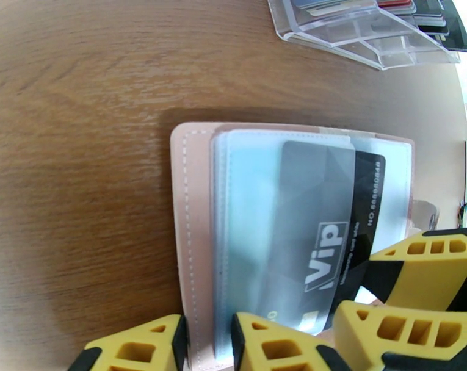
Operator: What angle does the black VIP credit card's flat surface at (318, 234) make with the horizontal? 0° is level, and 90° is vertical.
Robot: 8 degrees
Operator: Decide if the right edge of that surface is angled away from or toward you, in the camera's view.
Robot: away
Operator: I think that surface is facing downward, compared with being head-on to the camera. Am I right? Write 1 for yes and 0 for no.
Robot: 1
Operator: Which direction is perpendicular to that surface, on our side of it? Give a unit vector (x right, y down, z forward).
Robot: x=0.34, y=0.14, z=-0.93
